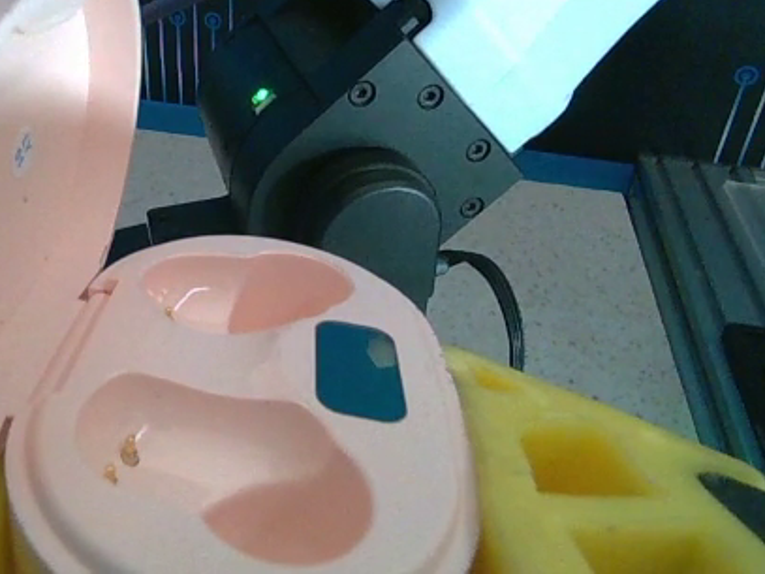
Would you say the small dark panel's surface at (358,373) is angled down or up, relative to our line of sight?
Up
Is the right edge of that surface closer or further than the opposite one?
Further
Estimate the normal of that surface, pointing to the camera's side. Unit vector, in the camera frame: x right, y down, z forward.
x=0.23, y=-0.86, z=-0.46
